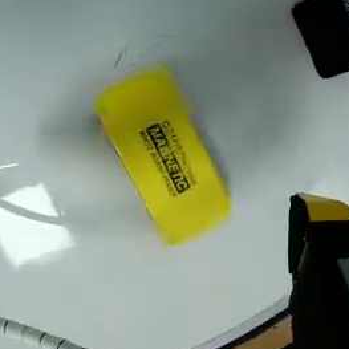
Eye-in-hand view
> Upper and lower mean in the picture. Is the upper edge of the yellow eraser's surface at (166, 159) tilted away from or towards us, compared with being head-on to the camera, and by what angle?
4 degrees towards
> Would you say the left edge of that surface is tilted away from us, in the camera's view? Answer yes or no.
no
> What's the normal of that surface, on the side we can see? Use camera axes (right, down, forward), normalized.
x=0.17, y=0.13, z=-0.98
